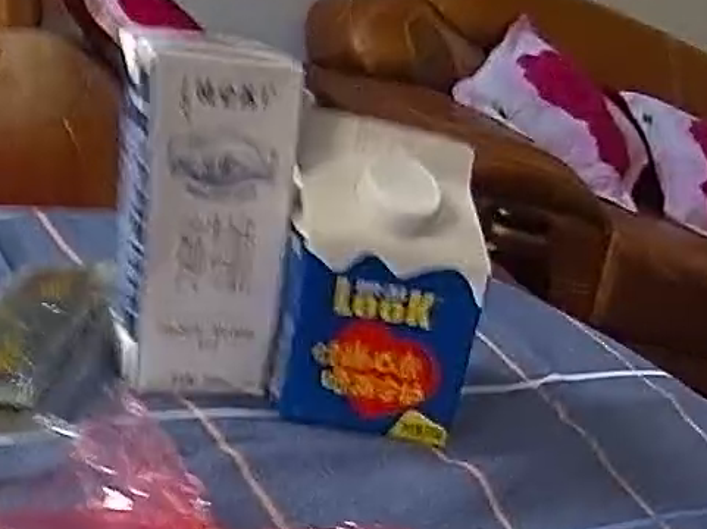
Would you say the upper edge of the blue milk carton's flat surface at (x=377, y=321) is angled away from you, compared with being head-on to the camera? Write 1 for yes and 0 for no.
0

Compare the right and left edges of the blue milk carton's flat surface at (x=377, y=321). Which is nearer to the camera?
the left edge

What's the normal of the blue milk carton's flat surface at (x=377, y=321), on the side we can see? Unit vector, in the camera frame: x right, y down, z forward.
[0.24, 0.33, -0.91]

